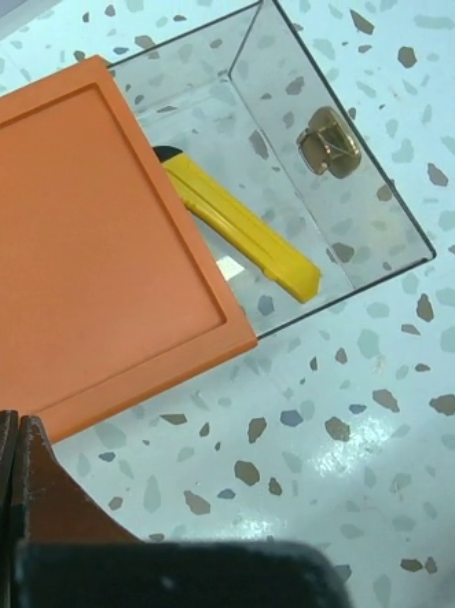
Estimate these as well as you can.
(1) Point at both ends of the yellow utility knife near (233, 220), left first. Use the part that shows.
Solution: (152, 150) and (316, 293)
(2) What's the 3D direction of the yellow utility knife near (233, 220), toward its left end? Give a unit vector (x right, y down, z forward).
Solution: x=-0.73, y=-0.68, z=-0.12
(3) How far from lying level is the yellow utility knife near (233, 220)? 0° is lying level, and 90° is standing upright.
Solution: 3 deg
